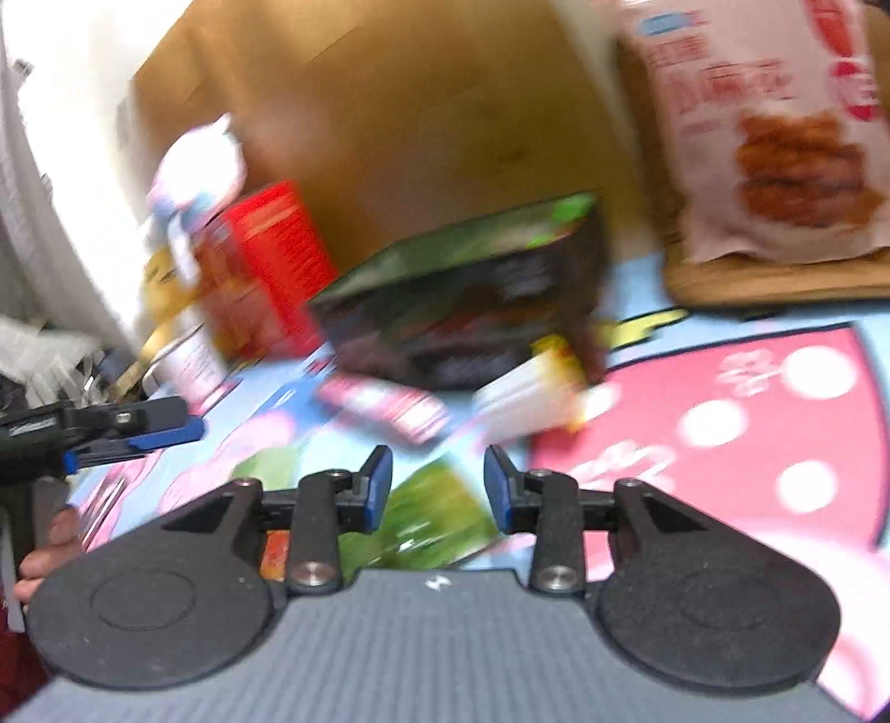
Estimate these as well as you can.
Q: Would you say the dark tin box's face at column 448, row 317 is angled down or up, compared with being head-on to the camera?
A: Down.
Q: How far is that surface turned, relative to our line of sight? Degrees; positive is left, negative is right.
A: 30
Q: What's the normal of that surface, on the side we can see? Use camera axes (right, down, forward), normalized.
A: [-0.46, 0.54, -0.71]
